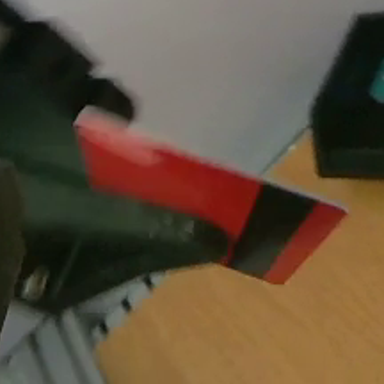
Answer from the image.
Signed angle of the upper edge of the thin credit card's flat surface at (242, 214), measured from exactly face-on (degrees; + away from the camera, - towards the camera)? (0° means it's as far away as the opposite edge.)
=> -62
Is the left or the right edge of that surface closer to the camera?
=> The right edge.
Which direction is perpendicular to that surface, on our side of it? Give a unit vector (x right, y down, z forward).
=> (-0.13, 0.86, -0.49)
